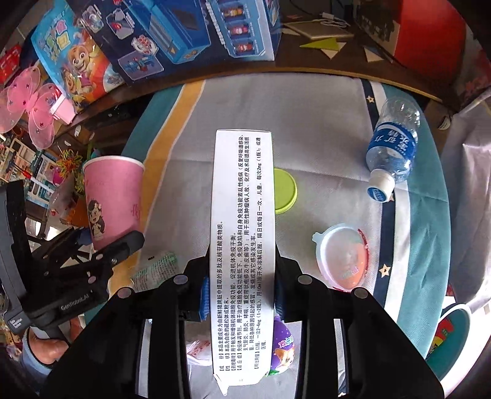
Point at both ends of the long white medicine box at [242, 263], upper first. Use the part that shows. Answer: [244, 129] and [239, 394]
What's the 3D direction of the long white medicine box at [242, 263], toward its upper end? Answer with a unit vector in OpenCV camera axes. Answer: x=0.01, y=-0.98, z=0.20
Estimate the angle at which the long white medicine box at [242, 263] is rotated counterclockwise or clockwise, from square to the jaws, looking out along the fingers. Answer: clockwise by 1 degree
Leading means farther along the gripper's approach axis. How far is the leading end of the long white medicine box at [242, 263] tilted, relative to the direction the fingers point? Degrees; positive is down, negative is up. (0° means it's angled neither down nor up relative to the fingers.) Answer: -63
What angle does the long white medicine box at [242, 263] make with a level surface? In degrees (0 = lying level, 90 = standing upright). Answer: 8 degrees
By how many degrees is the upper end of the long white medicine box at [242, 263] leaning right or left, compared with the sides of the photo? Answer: right by 1 degree
